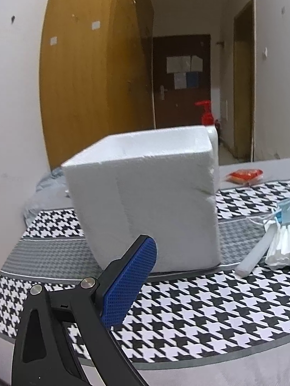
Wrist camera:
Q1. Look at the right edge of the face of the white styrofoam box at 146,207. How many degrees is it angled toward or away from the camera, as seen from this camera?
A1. 11 degrees toward

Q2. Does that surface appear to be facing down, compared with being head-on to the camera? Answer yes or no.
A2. Yes

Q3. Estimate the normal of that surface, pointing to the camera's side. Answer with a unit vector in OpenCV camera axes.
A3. x=-0.17, y=0.43, z=-0.88

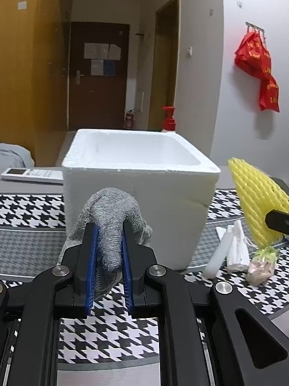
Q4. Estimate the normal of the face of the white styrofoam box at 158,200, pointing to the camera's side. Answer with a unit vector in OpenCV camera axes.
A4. x=0.18, y=0.49, z=-0.85

